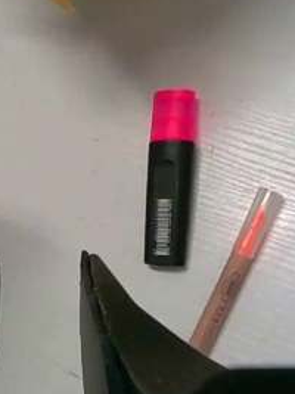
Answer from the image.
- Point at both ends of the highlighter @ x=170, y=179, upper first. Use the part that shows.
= x=177, y=90 and x=163, y=267
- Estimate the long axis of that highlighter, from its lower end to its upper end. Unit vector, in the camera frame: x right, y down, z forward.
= x=0.08, y=-0.98, z=0.15
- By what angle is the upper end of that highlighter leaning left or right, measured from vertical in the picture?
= right by 5°
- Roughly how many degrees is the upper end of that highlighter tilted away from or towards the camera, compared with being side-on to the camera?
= away by 11°
